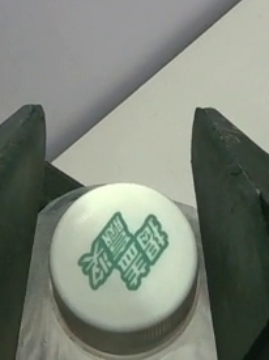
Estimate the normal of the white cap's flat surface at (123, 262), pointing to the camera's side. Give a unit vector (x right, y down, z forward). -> [-0.01, -0.33, -0.95]
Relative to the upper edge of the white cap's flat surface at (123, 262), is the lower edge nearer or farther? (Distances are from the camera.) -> Nearer
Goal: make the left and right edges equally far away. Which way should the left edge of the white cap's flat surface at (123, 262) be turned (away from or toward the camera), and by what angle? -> Turn it 2 degrees toward the camera
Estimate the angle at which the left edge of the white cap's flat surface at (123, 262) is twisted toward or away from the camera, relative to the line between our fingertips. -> 1 degree away from the camera
